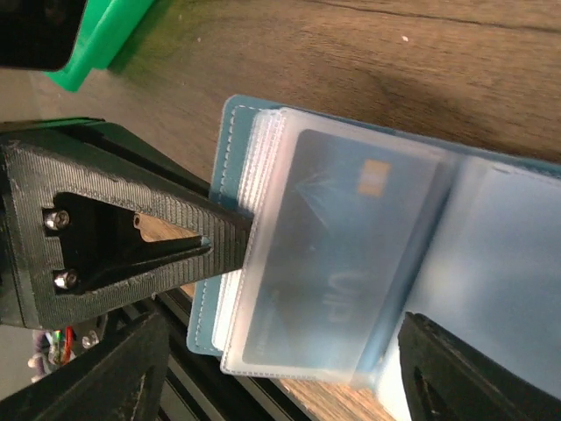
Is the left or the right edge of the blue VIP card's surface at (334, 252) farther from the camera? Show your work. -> Normal (right, down, forward): (0.17, 0.31, -0.94)
Result: The right edge
